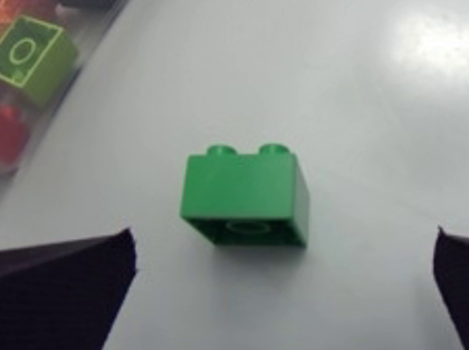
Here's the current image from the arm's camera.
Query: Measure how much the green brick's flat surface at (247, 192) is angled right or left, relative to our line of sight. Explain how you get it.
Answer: Normal (right, down, forward): x=-0.27, y=-0.39, z=-0.88
Result: left by 15°
